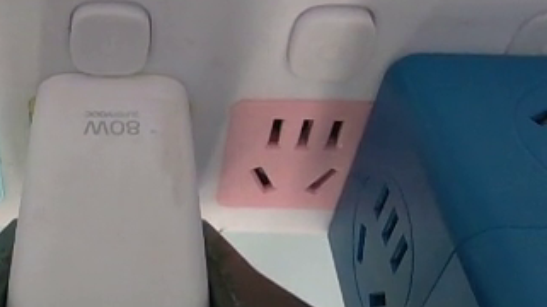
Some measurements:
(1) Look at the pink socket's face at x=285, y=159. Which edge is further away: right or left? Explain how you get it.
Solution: Normal (right, down, forward): [0.13, 0.71, -0.70]
Result: right
